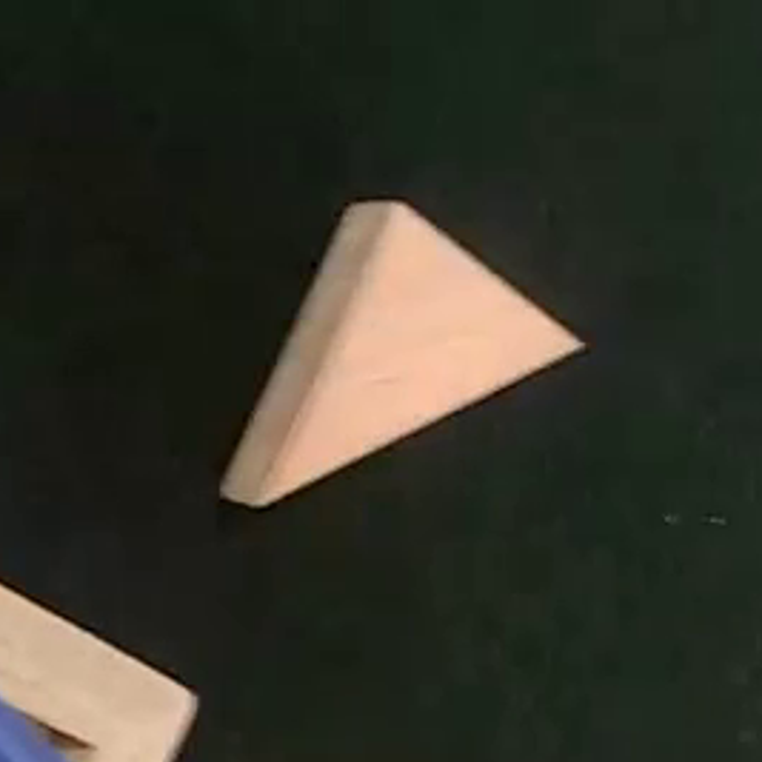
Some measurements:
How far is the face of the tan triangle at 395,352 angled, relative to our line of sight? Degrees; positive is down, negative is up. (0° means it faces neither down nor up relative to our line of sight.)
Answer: 7
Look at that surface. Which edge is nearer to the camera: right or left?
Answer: Left
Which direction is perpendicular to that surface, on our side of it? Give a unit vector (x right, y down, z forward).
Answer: x=0.65, y=0.11, z=-0.76
